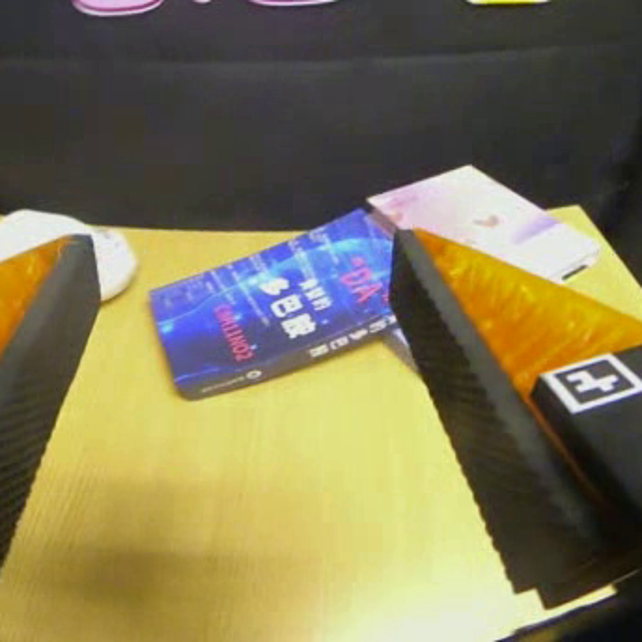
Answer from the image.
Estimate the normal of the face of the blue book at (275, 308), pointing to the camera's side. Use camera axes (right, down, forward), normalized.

[-0.22, -0.54, -0.81]

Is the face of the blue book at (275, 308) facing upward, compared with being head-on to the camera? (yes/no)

yes

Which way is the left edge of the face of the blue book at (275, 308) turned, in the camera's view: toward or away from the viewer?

away

